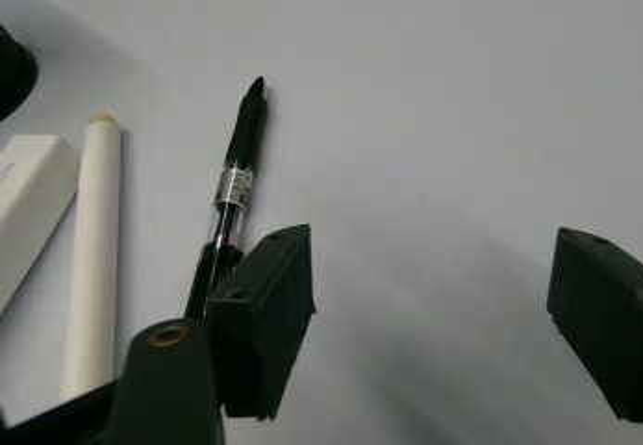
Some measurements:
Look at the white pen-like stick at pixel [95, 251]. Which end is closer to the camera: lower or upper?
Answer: Lower
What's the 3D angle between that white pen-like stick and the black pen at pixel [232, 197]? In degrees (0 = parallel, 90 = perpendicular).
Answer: 18°
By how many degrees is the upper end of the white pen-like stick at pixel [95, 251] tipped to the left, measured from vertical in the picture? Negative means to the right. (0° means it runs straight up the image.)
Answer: -3
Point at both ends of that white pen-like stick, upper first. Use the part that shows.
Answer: [103, 114] and [87, 395]
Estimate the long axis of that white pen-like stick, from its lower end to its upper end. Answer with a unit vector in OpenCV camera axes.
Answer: [-0.23, -0.80, 0.55]
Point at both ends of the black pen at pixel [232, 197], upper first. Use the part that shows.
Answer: [262, 77] and [203, 318]
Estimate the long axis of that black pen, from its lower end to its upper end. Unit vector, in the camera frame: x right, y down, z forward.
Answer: [0.08, -0.85, 0.52]
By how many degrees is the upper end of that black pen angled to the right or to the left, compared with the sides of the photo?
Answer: 14° right
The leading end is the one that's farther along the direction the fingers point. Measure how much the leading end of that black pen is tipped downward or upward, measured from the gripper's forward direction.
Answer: 41° up
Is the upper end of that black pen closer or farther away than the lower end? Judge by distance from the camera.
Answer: Farther away
